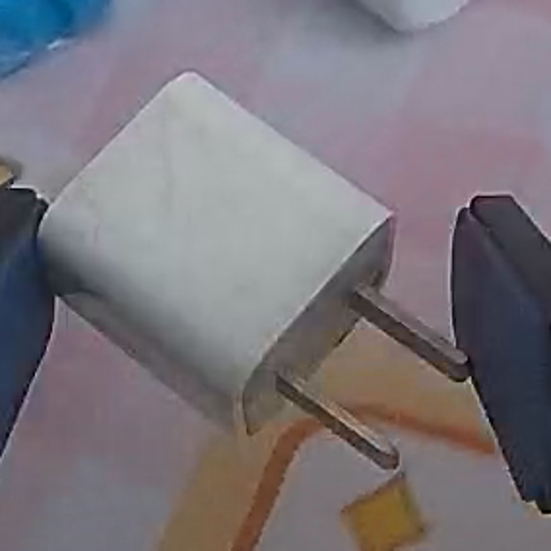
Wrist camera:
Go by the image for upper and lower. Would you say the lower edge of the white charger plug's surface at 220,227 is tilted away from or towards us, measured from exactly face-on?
towards
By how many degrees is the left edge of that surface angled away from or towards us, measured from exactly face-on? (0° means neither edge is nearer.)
away by 6 deg
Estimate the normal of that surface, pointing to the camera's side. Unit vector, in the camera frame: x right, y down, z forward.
[-0.06, -0.40, -0.91]
